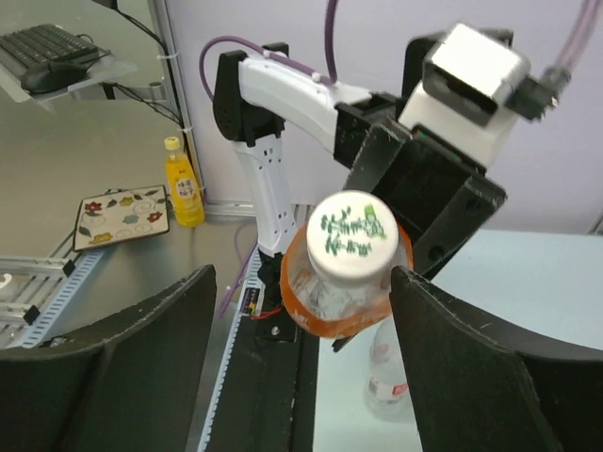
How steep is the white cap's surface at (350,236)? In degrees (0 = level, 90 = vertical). 25 degrees
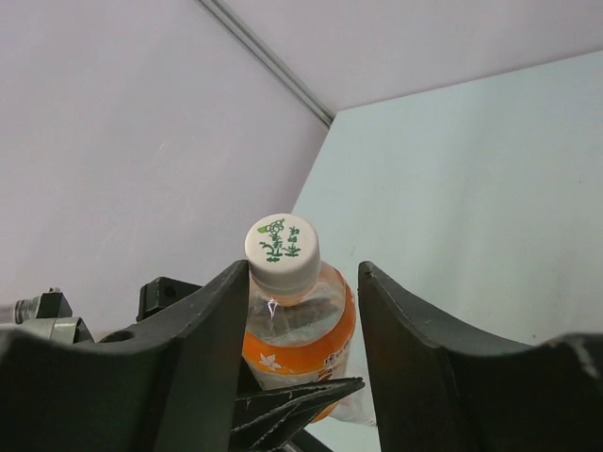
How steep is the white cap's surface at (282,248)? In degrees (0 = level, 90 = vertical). 42 degrees
